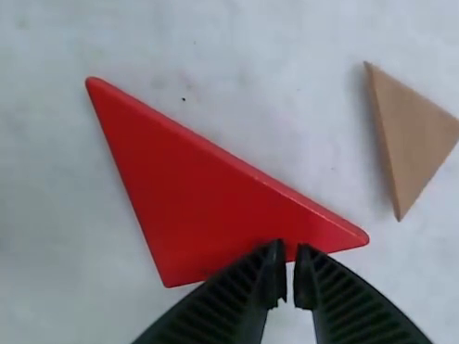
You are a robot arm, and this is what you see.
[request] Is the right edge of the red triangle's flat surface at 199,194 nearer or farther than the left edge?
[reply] Nearer
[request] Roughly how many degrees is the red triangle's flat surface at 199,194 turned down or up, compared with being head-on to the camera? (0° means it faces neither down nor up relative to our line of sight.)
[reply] 19° down
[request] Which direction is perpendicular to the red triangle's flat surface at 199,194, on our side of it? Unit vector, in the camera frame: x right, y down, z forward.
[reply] [-0.21, 0.26, -0.94]
